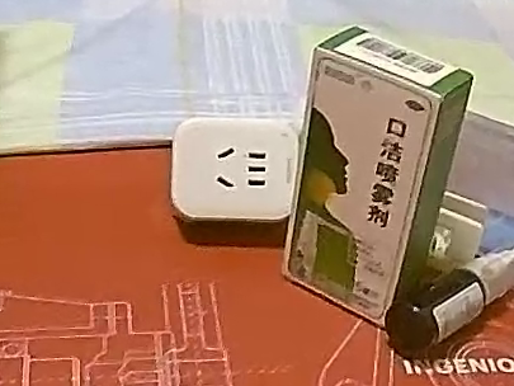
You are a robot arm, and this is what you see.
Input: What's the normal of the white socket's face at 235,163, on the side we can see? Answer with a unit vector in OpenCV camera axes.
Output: [0.09, -0.14, -0.99]
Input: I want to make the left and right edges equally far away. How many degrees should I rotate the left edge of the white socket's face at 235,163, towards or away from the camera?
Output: Turn it away from the camera by 4 degrees
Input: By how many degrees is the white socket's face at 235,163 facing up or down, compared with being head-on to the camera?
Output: Up by 10 degrees
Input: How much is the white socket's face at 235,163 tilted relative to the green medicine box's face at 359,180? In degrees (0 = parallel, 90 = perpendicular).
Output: 53 degrees
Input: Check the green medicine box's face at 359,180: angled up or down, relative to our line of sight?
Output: Down
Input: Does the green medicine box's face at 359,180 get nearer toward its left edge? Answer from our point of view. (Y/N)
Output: N
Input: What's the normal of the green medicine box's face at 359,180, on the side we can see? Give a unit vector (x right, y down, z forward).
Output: [-0.57, 0.39, -0.72]
